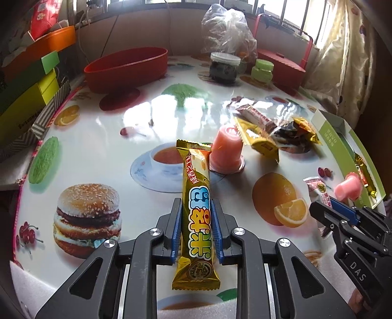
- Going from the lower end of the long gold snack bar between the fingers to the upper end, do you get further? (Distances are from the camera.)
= Yes.
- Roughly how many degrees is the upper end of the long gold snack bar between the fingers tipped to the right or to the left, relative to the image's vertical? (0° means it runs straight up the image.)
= 0 degrees.
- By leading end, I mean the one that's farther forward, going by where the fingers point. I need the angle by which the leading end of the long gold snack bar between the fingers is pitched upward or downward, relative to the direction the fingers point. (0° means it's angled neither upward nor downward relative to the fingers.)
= Up by 41 degrees.
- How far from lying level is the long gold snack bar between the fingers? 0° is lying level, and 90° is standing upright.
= 1 degree.
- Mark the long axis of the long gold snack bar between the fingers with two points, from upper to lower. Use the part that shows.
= column 196, row 140 and column 195, row 290
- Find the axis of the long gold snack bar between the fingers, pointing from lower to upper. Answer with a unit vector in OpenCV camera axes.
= (0.00, -0.81, 0.58)
